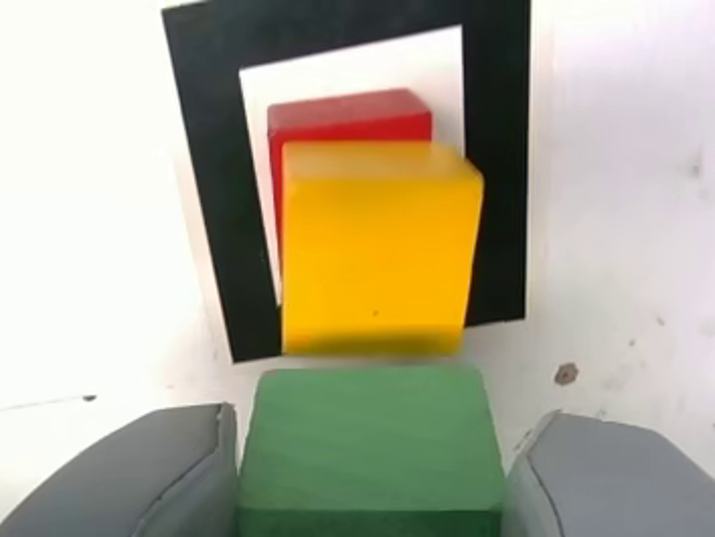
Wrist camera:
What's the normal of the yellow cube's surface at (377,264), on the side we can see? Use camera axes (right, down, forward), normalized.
(0.09, 0.32, -0.94)
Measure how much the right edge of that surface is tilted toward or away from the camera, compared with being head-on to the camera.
away from the camera by 7°
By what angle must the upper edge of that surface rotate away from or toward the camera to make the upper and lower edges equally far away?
turn it away from the camera by 18°
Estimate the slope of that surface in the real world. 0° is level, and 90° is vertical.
0°
